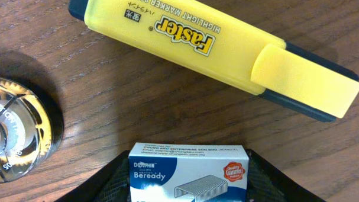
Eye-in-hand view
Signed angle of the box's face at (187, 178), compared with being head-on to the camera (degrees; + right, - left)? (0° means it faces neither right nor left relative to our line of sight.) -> 0
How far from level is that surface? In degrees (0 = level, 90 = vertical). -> 6 degrees
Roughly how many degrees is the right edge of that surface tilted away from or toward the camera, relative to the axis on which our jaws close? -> 0 degrees
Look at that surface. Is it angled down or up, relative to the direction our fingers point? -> up
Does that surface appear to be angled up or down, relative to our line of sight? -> down
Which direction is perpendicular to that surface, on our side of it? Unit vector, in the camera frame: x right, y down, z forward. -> (-0.03, 0.14, -0.99)
